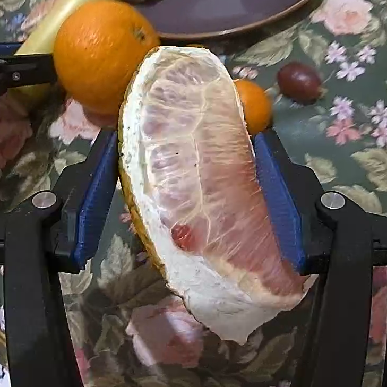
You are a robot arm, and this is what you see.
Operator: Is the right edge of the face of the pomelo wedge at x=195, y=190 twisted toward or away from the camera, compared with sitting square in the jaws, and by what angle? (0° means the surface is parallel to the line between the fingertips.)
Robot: 12° away
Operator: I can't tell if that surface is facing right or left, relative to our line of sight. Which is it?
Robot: right
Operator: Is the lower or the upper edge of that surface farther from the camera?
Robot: upper
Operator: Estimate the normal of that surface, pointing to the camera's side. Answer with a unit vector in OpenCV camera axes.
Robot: [0.24, -0.30, -0.92]
